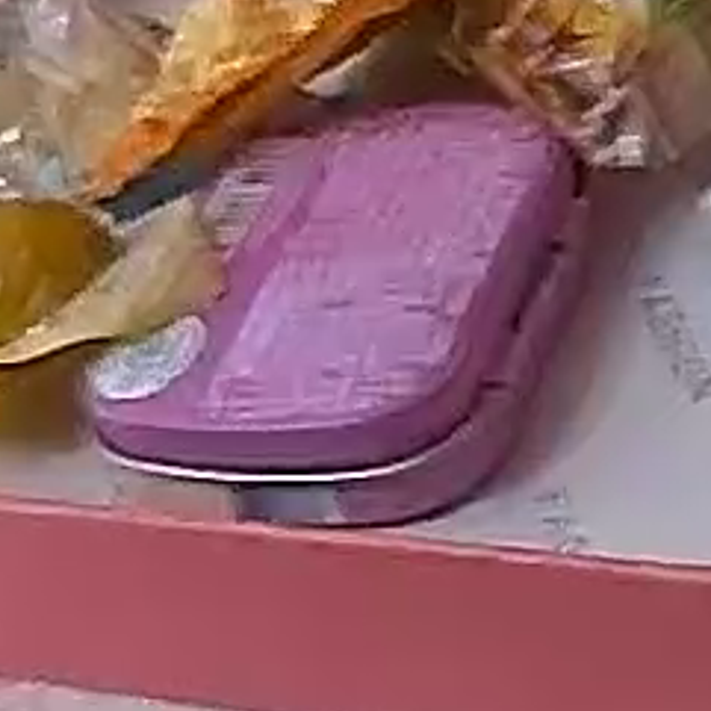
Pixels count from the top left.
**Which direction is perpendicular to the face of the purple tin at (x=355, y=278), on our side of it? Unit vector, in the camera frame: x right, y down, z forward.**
(-0.27, -0.73, -0.63)

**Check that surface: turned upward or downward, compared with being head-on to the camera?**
upward

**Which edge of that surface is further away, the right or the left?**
the left edge

